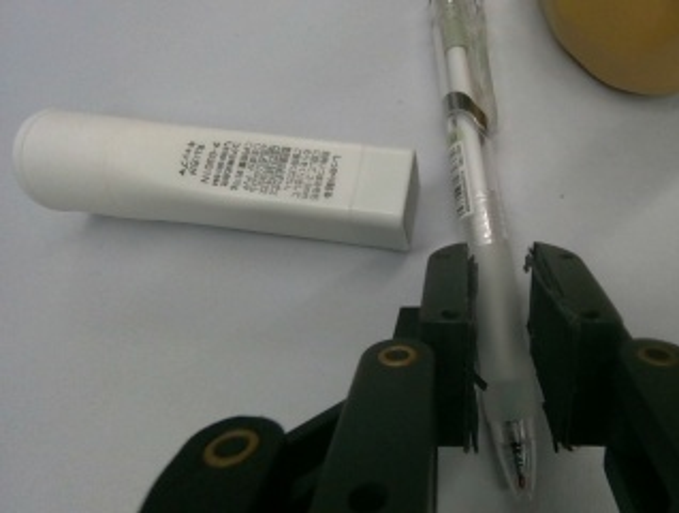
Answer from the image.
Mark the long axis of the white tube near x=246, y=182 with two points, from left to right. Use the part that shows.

x=14, y=152 and x=415, y=204

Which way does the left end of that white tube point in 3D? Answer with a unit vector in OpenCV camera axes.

(-0.96, -0.13, 0.26)

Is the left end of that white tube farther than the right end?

yes

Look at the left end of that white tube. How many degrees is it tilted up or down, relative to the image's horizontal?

7 degrees up

